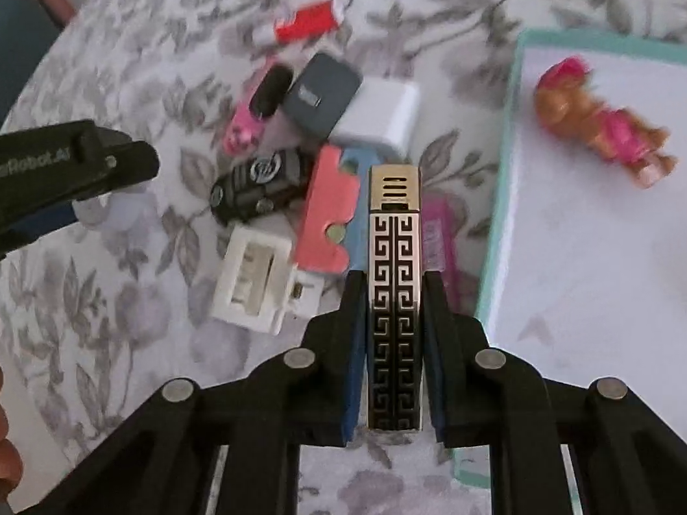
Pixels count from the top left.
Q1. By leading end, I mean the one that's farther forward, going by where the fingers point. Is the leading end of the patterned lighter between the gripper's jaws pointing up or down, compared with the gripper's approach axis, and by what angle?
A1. Up by 55°

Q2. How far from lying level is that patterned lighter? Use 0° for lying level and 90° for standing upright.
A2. 7°

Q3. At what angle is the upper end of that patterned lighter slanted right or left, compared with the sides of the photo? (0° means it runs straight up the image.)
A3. Right by 1°

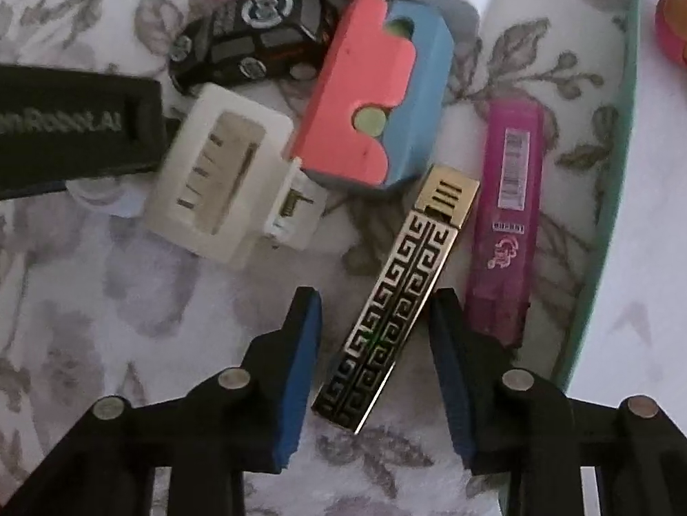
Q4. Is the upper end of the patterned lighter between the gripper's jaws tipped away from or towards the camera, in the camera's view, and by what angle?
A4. Towards the camera by 6°

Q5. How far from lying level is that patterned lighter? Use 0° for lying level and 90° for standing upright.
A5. 6°

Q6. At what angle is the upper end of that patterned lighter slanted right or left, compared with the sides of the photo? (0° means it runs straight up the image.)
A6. Right by 26°

